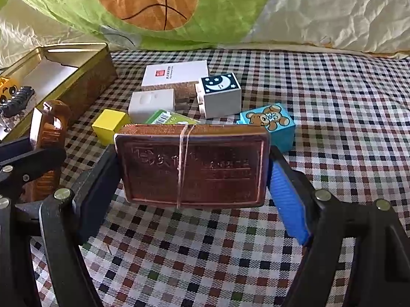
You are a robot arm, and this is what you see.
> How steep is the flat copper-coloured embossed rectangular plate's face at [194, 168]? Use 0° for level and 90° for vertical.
60°
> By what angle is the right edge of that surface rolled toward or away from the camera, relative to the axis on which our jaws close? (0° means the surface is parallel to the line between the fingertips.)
toward by 6°
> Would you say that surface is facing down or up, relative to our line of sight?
down
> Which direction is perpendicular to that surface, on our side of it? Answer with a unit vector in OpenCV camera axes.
[-0.05, 0.37, -0.93]
